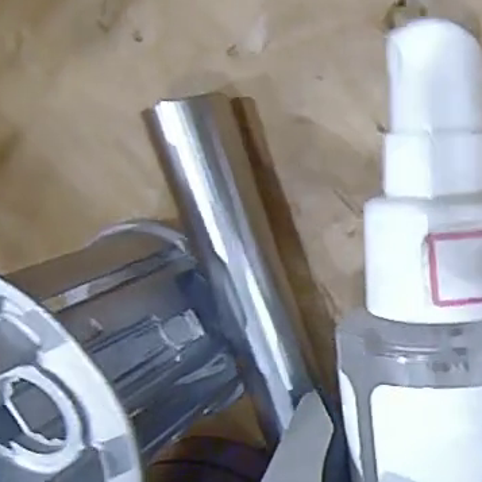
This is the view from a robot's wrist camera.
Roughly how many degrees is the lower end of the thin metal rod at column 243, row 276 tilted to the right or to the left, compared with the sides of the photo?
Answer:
to the right by 18°
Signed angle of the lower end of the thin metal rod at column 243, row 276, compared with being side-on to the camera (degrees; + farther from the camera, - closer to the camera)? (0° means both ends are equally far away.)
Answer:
7
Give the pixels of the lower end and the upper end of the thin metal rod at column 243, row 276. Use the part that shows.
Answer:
column 297, row 437 and column 185, row 97
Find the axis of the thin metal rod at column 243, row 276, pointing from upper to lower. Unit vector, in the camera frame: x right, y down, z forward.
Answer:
x=0.26, y=0.96, z=0.07
